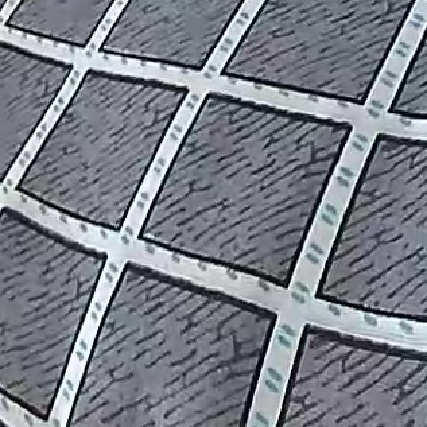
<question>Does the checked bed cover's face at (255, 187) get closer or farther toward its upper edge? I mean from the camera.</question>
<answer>Farther</answer>
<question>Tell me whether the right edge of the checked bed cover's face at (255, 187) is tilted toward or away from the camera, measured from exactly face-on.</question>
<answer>Toward the camera</answer>
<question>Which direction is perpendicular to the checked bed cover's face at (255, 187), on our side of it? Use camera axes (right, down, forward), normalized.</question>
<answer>x=-0.42, y=-0.54, z=-0.73</answer>
